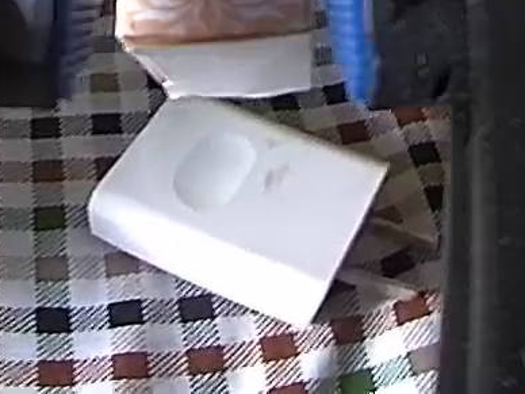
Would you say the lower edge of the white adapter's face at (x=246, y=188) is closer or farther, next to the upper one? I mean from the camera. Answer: closer
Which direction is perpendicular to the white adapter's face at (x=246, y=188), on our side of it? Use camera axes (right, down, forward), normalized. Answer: x=0.09, y=-0.44, z=-0.90
